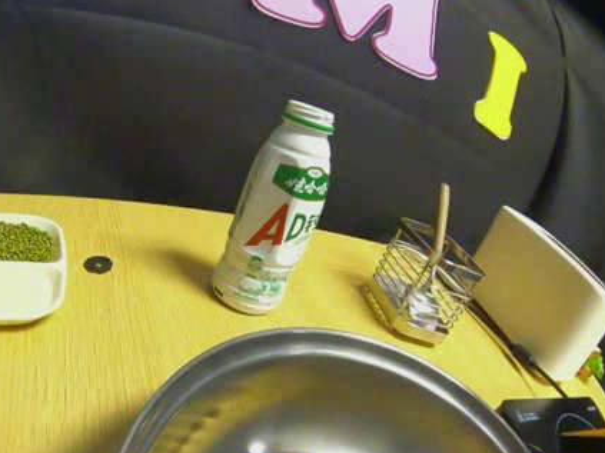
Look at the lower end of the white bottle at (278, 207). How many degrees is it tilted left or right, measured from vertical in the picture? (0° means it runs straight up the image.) 18 degrees left
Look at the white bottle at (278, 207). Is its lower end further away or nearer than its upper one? further away
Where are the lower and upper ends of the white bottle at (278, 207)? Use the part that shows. (239, 310) and (307, 104)
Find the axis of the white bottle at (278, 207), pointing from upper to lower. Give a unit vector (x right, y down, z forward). (-0.34, 0.91, 0.25)
